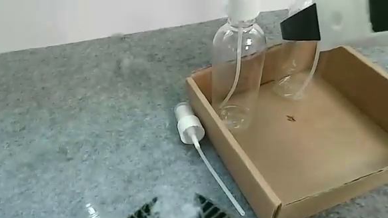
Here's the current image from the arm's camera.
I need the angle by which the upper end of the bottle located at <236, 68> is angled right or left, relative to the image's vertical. Right by 6 degrees
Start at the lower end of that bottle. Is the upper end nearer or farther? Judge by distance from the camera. Nearer
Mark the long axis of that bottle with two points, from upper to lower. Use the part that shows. <243, 0> and <229, 129>
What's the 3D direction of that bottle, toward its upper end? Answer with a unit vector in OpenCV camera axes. [-0.02, -0.76, -0.65]
